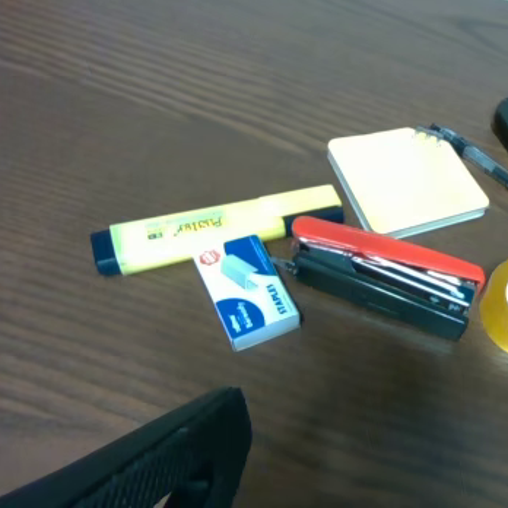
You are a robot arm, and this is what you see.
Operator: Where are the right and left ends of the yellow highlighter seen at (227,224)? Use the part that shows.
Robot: (338,194) and (93,259)
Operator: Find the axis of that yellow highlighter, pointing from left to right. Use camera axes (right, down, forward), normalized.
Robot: x=0.95, y=-0.30, z=0.11
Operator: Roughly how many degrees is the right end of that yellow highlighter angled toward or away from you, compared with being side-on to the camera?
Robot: 5° away from me
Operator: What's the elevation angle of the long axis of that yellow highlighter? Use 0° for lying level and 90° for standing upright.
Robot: 2°
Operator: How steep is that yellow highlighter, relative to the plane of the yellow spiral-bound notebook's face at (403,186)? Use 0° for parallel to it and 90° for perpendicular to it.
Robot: 0°
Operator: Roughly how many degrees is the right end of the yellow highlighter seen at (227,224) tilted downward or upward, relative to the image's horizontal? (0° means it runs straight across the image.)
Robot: 15° upward
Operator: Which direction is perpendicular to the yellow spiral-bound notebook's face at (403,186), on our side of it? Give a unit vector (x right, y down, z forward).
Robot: x=-0.08, y=-0.57, z=-0.82
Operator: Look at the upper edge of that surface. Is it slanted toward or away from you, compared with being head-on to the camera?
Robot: away from me
